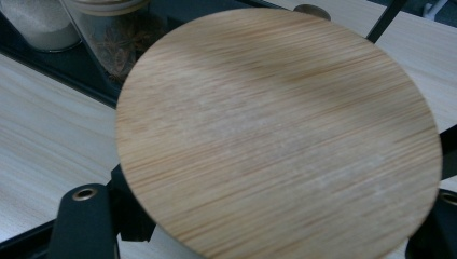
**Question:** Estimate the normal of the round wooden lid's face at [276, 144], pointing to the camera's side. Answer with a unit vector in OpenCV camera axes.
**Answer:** [0.03, -0.45, -0.89]

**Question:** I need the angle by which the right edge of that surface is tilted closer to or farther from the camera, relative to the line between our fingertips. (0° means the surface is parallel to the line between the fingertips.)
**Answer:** 1° farther from the camera

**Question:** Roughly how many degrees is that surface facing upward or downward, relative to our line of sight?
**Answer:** 24° upward

